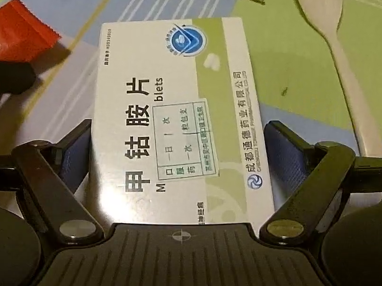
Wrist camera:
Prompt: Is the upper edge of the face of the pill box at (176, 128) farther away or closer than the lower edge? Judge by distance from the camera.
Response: farther away

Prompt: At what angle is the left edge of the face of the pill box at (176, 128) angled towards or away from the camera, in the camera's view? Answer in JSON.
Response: {"direction": "away", "degrees": 4}

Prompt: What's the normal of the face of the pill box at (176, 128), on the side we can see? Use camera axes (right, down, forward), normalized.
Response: x=-0.03, y=-0.30, z=-0.95

